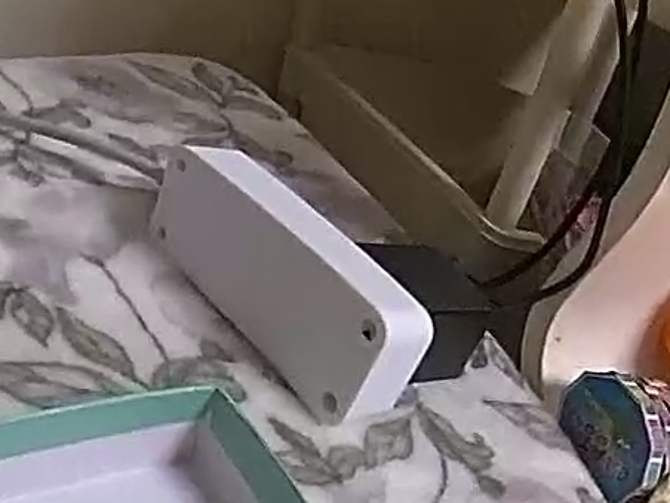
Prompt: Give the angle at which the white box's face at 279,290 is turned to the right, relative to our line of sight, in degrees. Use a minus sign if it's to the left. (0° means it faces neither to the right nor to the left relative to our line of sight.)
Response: -43

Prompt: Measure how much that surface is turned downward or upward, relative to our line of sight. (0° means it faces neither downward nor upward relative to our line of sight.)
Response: 5° downward

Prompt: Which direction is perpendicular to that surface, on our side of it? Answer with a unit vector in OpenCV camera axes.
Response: [-0.63, 0.03, -0.78]

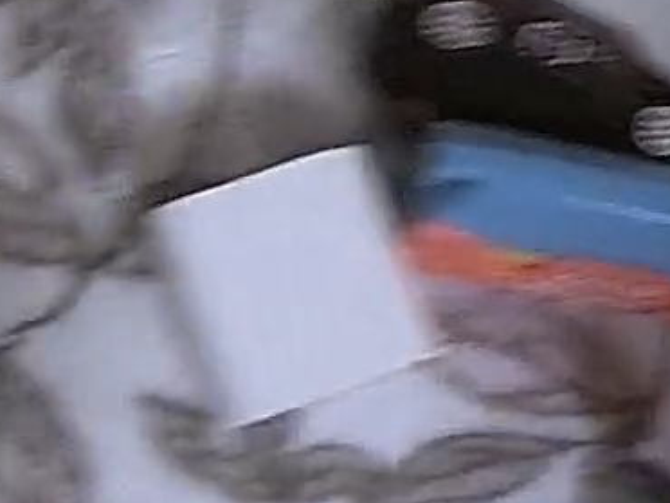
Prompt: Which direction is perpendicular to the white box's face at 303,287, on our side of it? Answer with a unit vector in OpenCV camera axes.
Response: [0.05, -0.15, -0.99]

